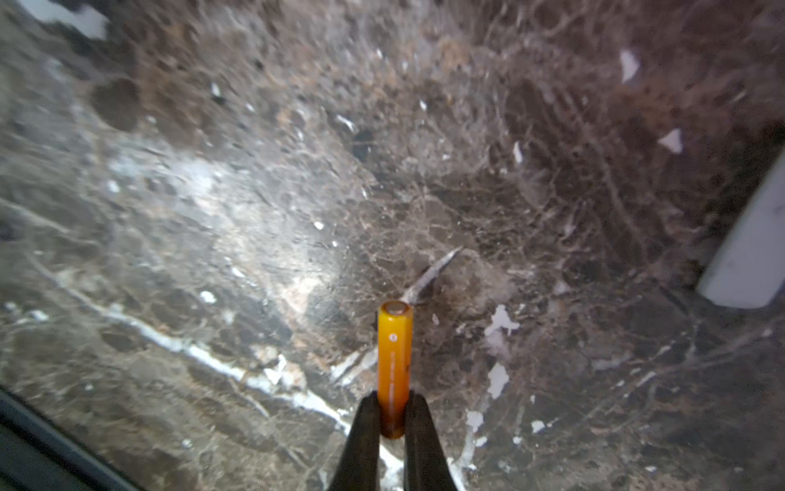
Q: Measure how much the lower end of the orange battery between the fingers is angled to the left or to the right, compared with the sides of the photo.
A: 3 degrees left
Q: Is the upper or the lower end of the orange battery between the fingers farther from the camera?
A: Lower
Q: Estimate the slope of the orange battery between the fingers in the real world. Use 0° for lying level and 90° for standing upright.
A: 3 degrees
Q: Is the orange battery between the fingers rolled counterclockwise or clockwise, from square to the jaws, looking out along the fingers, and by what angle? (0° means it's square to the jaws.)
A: 2 degrees CW
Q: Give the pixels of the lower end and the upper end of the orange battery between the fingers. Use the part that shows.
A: (x=390, y=438) and (x=397, y=300)
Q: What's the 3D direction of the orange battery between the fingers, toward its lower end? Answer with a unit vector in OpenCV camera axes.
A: [-0.05, 0.96, 0.28]
